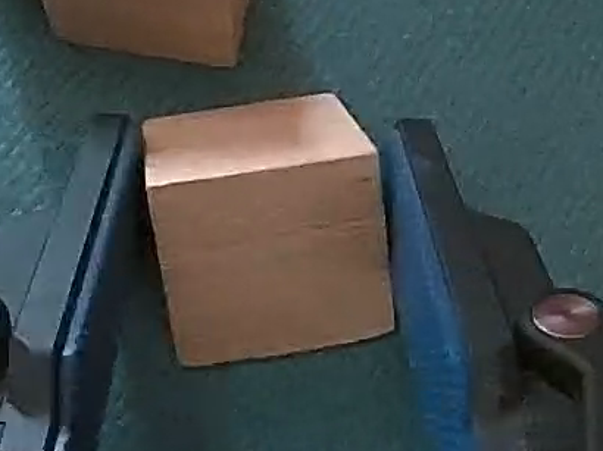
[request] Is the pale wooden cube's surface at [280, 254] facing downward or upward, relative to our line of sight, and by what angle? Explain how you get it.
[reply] Normal (right, down, forward): [0.15, 0.36, -0.92]
Result: downward by 23°
